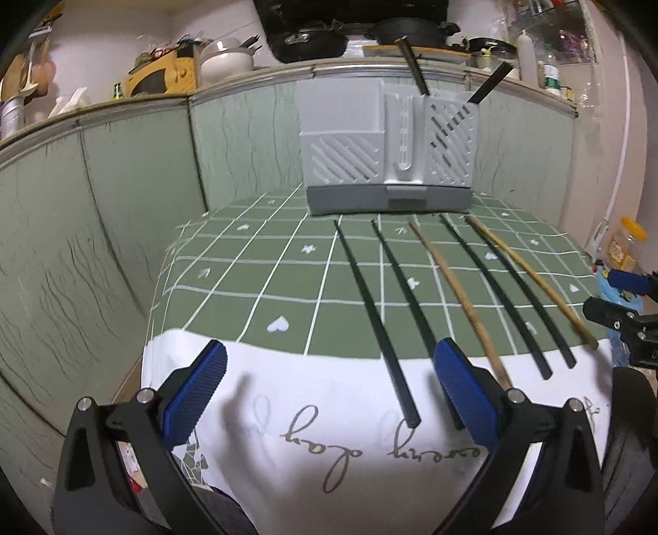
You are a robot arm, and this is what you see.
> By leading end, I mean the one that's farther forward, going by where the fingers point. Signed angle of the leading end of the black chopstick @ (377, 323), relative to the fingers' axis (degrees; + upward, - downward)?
20
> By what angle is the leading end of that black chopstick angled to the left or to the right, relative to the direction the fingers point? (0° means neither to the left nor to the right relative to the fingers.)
Left by 9 degrees.
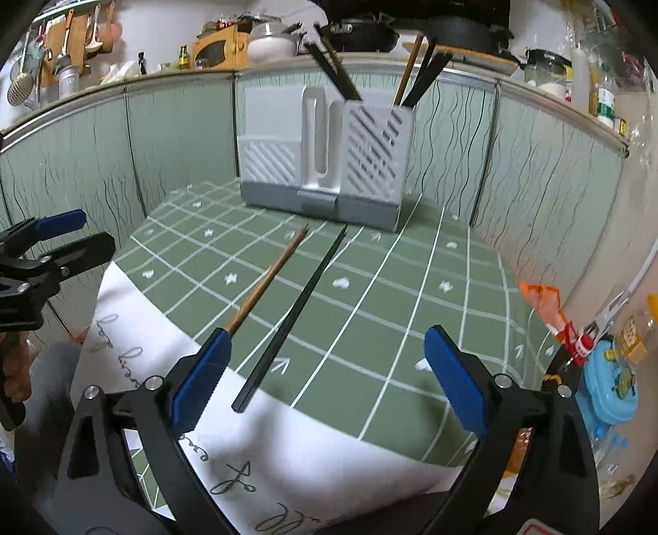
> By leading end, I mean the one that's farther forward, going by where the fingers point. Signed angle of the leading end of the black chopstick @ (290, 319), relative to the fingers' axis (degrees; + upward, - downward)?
23
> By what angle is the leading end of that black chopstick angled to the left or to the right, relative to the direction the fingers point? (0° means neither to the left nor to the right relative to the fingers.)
Right by 22 degrees.
